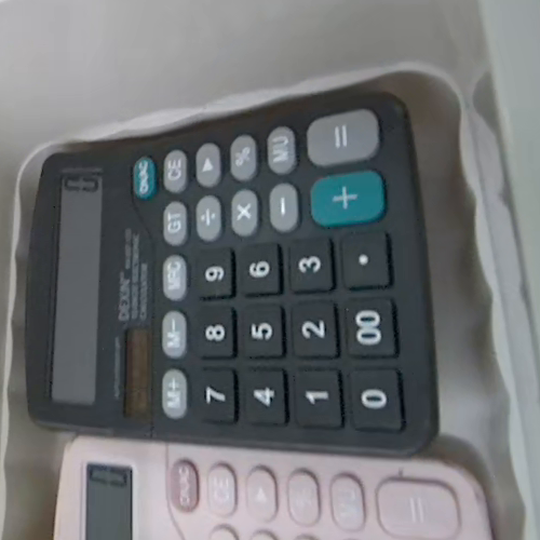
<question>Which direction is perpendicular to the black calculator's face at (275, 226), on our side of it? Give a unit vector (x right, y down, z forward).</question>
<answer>x=-0.35, y=-0.25, z=-0.90</answer>
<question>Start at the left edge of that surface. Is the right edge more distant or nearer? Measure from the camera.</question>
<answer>nearer</answer>
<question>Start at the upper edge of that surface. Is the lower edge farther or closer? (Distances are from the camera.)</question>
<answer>closer</answer>
